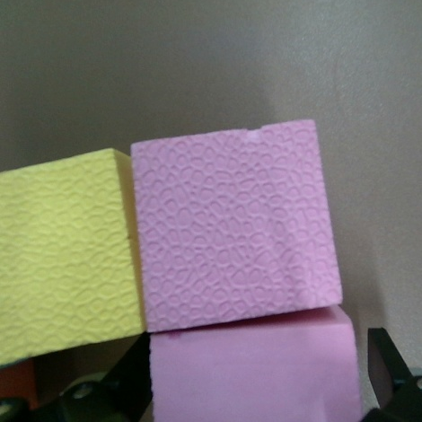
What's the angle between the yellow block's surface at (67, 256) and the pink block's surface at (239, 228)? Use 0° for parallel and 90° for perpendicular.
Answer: 2 degrees.
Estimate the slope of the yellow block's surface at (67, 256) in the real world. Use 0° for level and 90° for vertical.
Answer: 2 degrees.
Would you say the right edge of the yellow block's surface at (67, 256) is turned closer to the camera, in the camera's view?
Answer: Yes.
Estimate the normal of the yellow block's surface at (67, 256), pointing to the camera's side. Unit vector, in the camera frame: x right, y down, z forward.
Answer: x=-0.19, y=-0.12, z=-0.97
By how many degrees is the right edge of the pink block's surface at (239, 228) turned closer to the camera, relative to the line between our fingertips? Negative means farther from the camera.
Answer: 1
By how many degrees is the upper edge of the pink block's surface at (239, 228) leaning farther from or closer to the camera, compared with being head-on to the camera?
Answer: Farther by 4 degrees.
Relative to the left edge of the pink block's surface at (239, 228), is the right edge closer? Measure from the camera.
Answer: Yes.
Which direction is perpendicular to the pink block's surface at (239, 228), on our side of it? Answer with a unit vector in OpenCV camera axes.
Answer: x=-0.23, y=-0.12, z=-0.97
